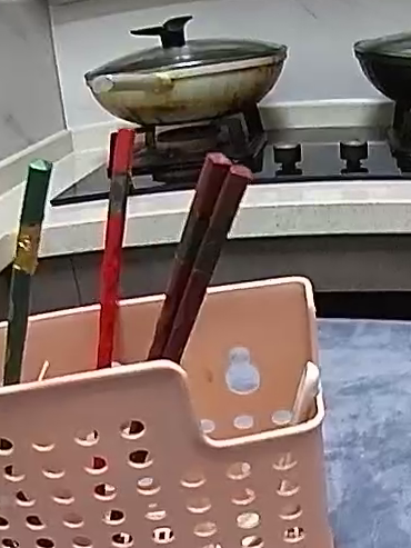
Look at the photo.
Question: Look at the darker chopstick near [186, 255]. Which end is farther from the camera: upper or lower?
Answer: Lower

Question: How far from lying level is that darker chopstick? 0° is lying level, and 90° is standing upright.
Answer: 64°

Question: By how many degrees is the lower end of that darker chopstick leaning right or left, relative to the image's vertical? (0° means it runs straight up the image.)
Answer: 17° left

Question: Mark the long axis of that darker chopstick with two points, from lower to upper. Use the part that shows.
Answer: [155, 359] and [219, 152]

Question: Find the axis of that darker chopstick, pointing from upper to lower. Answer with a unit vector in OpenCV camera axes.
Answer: x=-0.26, y=0.83, z=0.49

